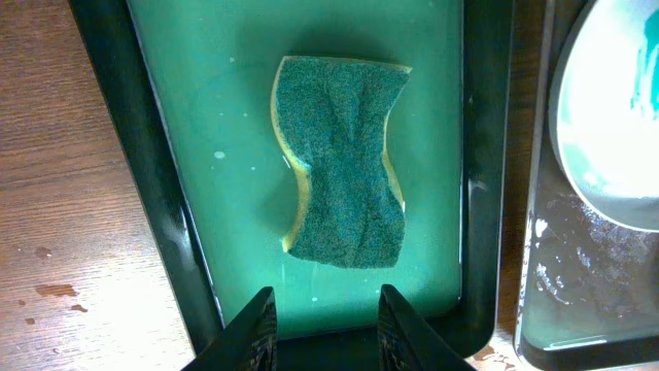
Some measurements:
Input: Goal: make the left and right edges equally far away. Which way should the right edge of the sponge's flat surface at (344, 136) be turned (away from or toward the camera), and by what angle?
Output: Turn it toward the camera by 5 degrees
